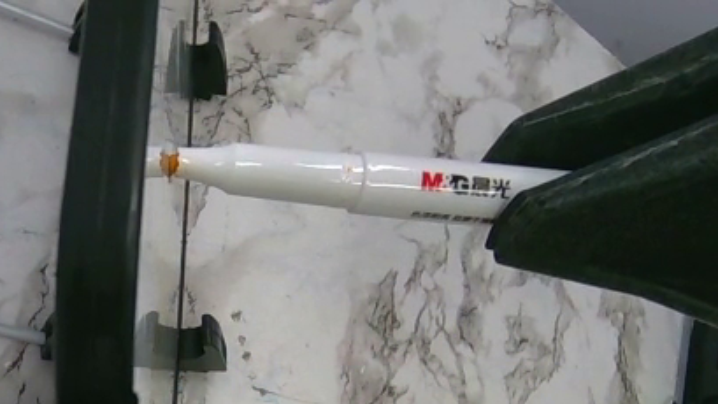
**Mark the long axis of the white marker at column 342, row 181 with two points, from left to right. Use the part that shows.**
column 146, row 160 and column 556, row 205

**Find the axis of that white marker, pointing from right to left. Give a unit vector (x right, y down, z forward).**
[-0.96, -0.13, -0.26]

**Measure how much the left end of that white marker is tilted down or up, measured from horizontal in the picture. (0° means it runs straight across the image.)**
6° up.

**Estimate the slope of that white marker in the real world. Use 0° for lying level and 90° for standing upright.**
19°.

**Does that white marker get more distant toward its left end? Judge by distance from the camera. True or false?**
False.

